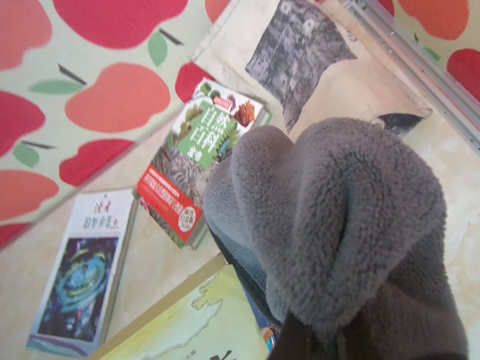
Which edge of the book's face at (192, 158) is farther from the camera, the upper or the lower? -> upper
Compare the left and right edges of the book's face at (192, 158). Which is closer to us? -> right
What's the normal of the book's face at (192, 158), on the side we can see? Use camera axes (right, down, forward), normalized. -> [-0.58, -0.23, -0.78]
